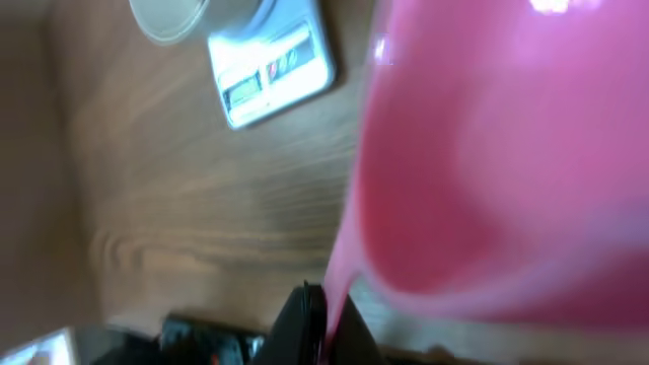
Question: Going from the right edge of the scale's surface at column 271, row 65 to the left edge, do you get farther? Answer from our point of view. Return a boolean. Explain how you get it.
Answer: Normal (right, down, forward): (-0.58, 0.24, -0.78)
Result: true

